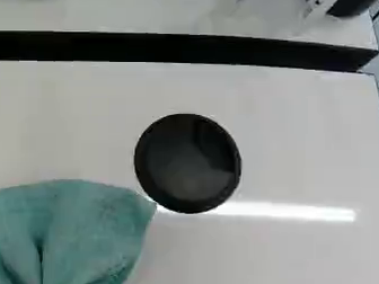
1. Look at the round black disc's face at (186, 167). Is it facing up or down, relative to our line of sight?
up
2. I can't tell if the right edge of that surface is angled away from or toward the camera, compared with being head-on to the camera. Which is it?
away
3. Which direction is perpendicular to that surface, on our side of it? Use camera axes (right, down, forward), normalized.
(0.41, -0.47, -0.78)
